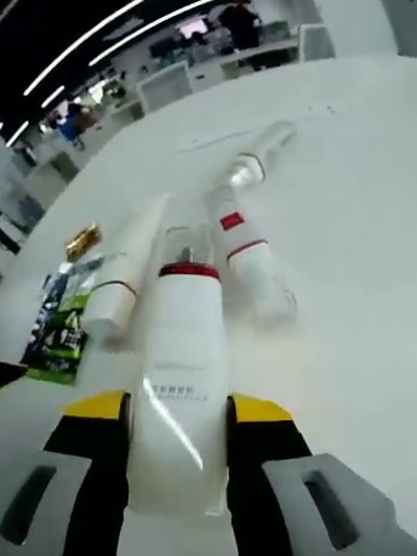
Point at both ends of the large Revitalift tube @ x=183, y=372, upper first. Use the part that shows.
x=190, y=226 and x=173, y=514
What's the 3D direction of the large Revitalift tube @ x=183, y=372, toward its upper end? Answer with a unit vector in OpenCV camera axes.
[-0.01, -0.78, 0.62]
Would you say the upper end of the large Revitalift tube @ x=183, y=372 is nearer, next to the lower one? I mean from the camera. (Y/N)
N
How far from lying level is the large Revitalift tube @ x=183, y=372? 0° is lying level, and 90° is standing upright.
1 deg
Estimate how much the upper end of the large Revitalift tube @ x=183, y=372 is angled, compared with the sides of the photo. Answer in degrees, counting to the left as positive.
-3
